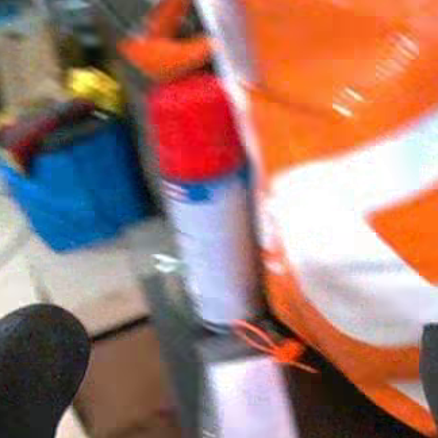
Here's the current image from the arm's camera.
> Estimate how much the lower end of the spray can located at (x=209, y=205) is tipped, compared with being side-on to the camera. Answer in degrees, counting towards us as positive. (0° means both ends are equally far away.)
-34
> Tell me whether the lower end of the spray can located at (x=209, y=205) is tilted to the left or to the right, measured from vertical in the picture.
to the right
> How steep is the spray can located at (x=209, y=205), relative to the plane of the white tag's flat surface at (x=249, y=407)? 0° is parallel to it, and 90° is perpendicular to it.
88 degrees
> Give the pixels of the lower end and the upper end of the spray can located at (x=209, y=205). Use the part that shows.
(x=233, y=326) and (x=184, y=77)
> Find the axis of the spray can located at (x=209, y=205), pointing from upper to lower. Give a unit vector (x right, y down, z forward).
[0.16, 0.82, 0.55]
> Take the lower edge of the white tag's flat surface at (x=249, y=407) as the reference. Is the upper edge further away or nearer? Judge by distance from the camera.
further away
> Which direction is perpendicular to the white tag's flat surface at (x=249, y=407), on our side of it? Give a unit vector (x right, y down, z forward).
[-0.14, -0.80, -0.58]
